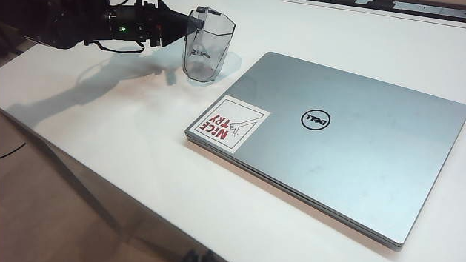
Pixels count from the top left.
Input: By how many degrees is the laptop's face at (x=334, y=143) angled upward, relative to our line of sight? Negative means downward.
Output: 40
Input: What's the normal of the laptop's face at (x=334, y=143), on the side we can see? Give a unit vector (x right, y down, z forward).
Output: x=-0.19, y=-0.67, z=-0.71
